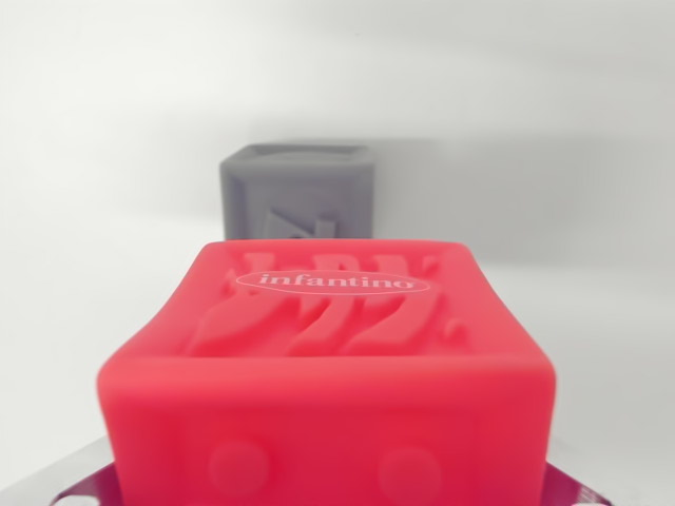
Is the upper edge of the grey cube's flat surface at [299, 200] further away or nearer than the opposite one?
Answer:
nearer
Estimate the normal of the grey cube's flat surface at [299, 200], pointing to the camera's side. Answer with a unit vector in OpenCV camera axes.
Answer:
[-0.03, 0.33, -0.94]
